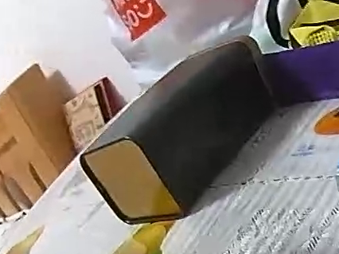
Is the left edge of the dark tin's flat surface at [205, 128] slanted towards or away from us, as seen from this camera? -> Towards us.
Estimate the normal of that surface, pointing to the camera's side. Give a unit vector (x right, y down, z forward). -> [0.59, -0.12, -0.80]
